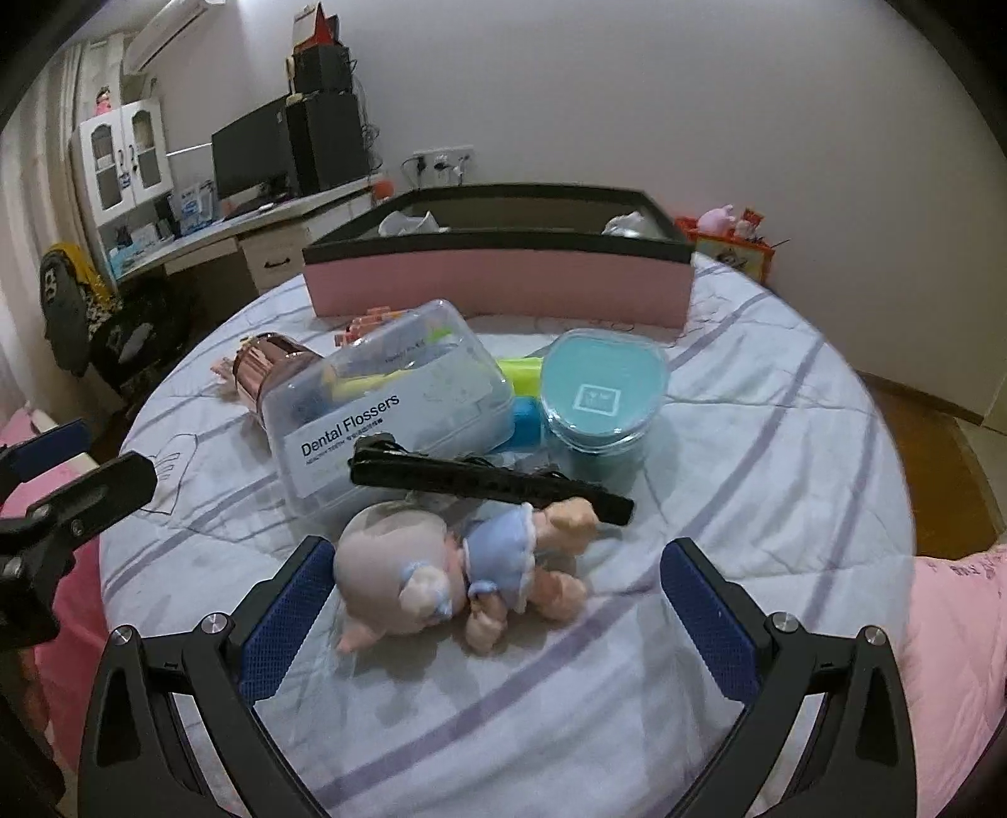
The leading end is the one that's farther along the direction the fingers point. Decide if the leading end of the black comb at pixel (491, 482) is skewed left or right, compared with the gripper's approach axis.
Right.

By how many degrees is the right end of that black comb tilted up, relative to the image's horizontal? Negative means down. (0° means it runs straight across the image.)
-8

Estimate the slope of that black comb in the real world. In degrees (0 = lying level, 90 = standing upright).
23 degrees.

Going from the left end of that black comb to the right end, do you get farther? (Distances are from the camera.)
Yep.

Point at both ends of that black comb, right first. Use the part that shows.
(636, 499) and (347, 460)

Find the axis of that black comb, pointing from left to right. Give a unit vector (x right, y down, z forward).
[0.93, 0.19, 0.32]

